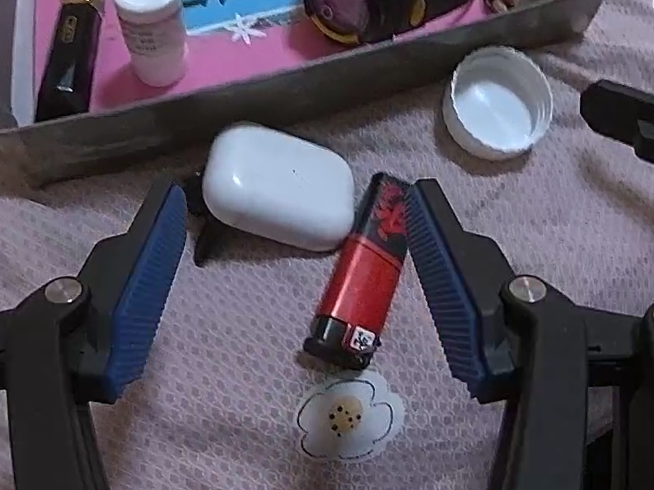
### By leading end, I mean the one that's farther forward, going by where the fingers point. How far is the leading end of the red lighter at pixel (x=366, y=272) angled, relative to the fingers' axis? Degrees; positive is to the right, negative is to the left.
21

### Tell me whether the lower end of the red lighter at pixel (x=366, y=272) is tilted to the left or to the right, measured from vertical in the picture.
to the left

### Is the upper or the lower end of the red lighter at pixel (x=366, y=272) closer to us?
the lower end

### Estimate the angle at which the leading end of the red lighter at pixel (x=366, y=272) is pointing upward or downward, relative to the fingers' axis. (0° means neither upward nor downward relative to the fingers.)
upward by 25 deg

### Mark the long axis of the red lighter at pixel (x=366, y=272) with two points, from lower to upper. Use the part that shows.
(x=335, y=366) and (x=394, y=176)

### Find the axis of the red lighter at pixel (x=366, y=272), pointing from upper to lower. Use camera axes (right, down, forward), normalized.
x=-0.30, y=0.83, z=-0.47

